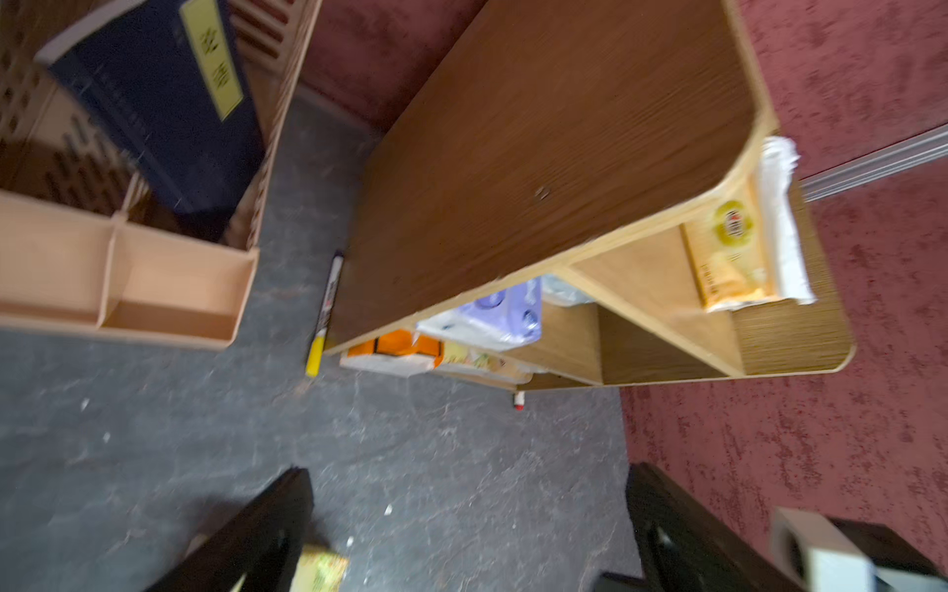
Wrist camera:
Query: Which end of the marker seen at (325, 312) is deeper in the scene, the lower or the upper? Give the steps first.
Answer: Ends: lower (310, 377); upper (339, 251)
Axis, upper to lower (right, down, forward): (-0.06, 0.92, -0.39)
Result: Upper
